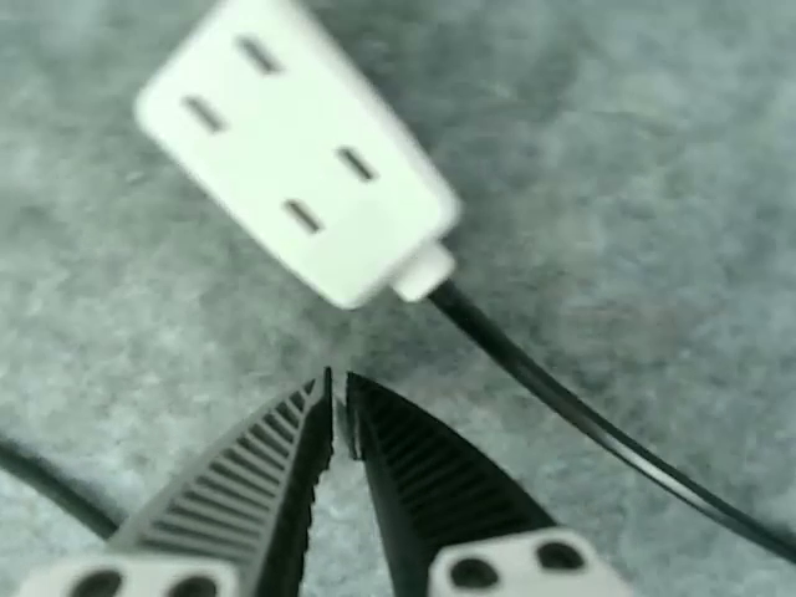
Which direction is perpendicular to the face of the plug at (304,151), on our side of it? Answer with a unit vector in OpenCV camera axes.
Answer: [-0.02, 0.40, -0.92]
